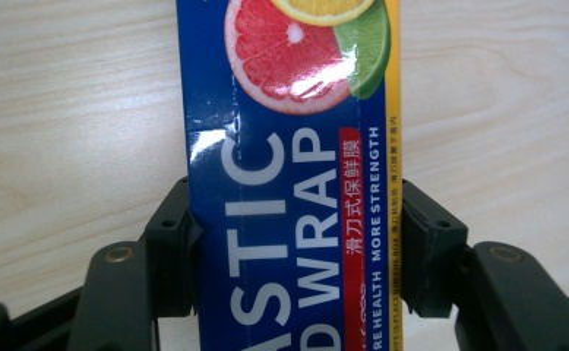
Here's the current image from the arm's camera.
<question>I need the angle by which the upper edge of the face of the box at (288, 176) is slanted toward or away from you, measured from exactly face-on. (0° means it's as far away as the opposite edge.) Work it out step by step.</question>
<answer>Normal (right, down, forward): x=0.06, y=0.07, z=-1.00
Result: toward by 4°</answer>
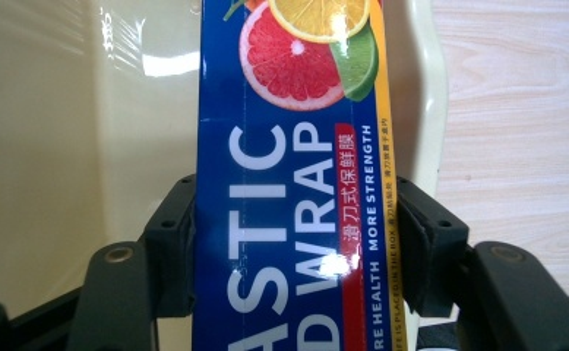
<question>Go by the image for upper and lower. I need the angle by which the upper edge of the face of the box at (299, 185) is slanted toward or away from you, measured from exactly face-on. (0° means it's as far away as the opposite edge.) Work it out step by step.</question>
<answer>Normal (right, down, forward): x=0.09, y=-0.12, z=-0.99
Result: away by 5°</answer>
